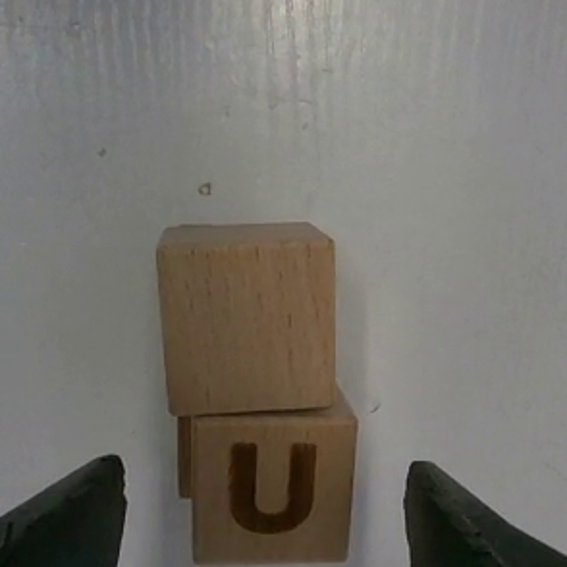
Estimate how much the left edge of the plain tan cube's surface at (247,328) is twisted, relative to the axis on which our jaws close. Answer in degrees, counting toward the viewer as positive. 7
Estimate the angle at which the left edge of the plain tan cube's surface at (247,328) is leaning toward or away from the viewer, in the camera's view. 3° toward the viewer
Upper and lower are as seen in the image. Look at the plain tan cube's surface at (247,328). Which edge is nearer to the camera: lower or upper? the upper edge
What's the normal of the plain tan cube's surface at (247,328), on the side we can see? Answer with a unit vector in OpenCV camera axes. (0.10, 0.16, -0.98)
